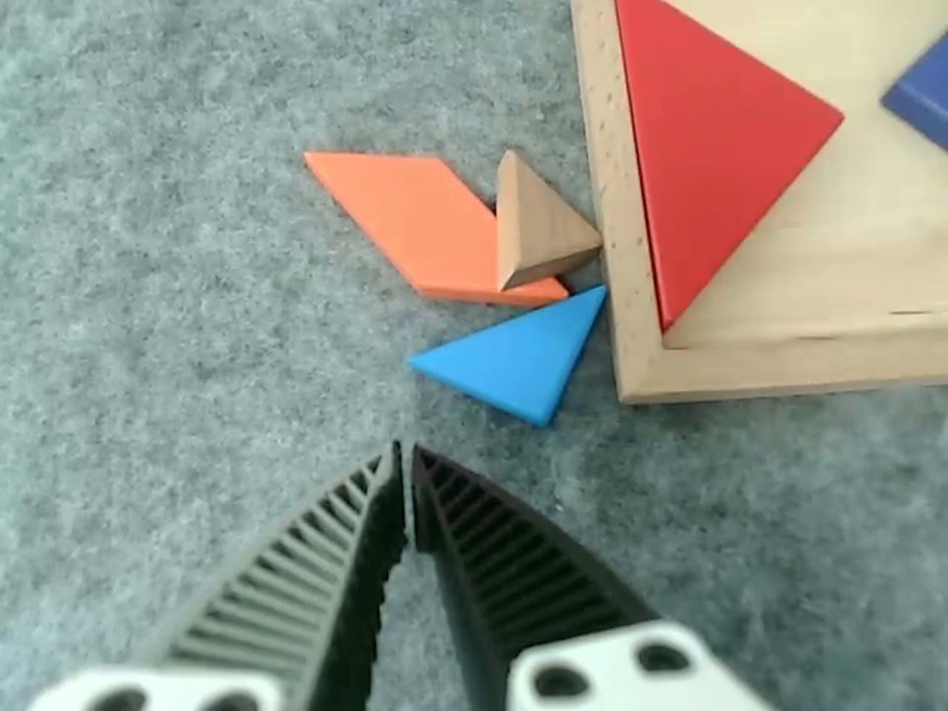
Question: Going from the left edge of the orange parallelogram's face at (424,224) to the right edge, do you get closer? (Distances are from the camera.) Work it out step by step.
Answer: Normal (right, down, forward): (-0.07, -0.27, -0.96)
Result: yes

